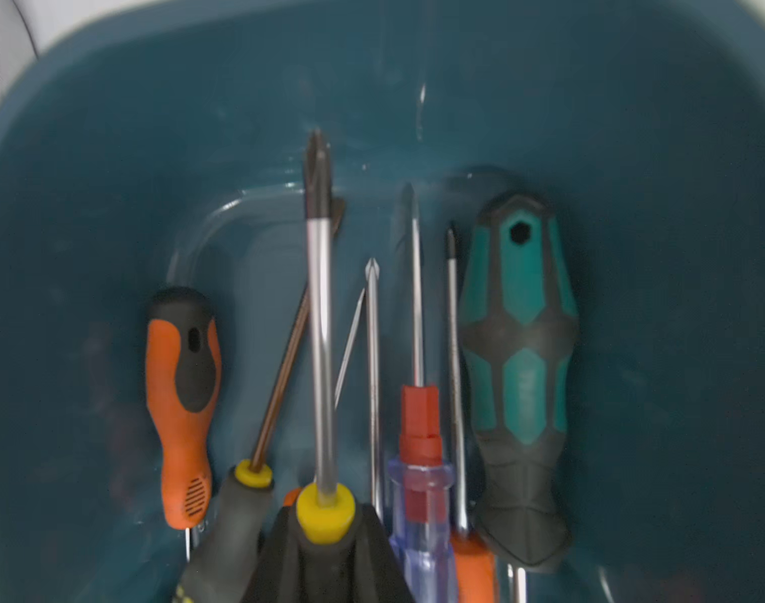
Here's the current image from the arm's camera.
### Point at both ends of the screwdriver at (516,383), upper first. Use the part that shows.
(514,193) and (516,600)

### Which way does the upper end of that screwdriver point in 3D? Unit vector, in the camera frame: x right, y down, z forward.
x=-0.04, y=-1.00, z=-0.03

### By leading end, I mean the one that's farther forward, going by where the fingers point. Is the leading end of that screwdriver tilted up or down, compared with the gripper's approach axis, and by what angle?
67° up

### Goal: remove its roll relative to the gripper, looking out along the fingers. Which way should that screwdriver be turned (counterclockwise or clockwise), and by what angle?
turn it 3° clockwise

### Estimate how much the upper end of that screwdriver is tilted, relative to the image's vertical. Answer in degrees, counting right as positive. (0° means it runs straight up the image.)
0

